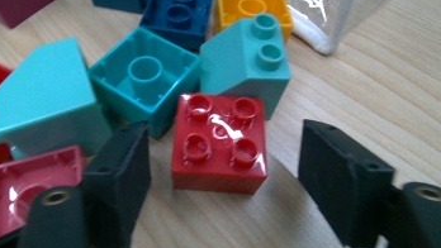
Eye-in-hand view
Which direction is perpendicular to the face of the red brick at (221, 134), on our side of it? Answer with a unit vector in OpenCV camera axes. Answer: [0.10, -0.46, -0.88]
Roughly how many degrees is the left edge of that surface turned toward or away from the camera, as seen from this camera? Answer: Toward by 7 degrees
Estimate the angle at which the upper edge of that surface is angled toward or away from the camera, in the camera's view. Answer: Away by 25 degrees
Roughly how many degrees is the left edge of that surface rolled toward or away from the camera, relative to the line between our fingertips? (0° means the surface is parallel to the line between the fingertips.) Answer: Toward by 2 degrees
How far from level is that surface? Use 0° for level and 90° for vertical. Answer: 2 degrees
